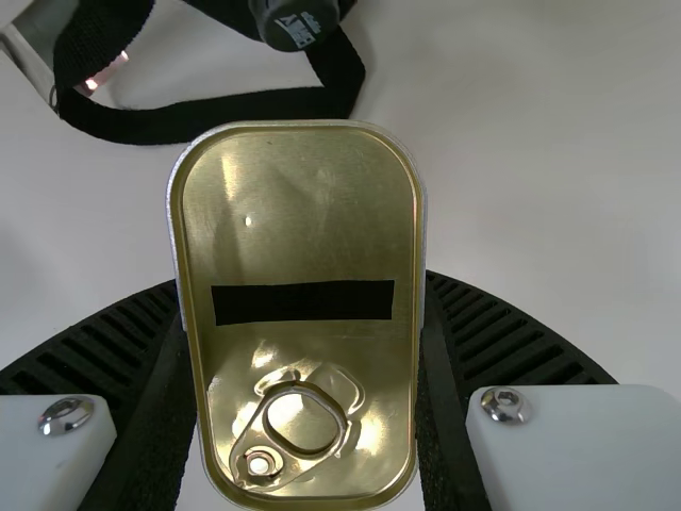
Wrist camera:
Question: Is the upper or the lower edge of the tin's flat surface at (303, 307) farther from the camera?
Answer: lower

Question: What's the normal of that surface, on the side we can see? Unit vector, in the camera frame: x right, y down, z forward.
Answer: (0.01, 0.16, -0.99)

